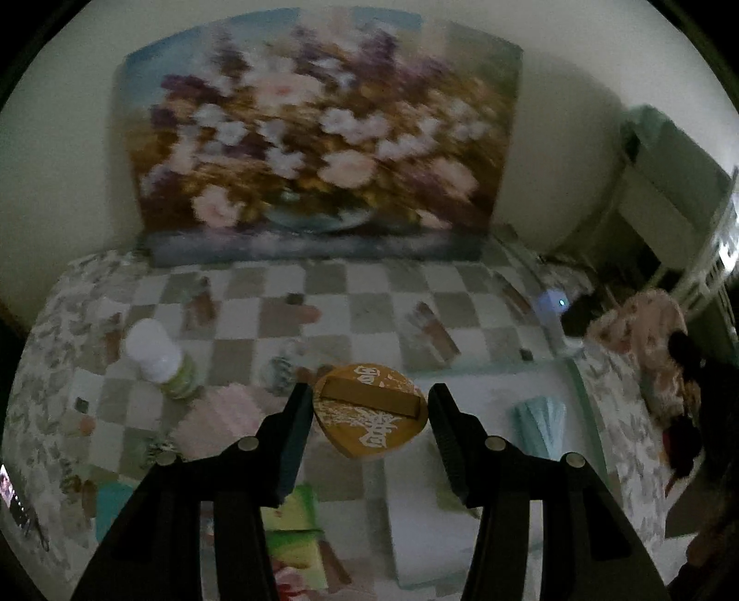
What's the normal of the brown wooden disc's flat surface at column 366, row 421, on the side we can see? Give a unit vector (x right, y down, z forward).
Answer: x=0.04, y=-0.76, z=-0.65
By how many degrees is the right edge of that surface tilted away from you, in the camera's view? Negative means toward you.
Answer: 2
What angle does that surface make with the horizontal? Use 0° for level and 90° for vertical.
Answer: 10 degrees.
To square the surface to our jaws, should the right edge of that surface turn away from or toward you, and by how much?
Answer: Turn it toward me by 1 degree.
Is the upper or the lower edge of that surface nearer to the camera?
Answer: The lower edge.
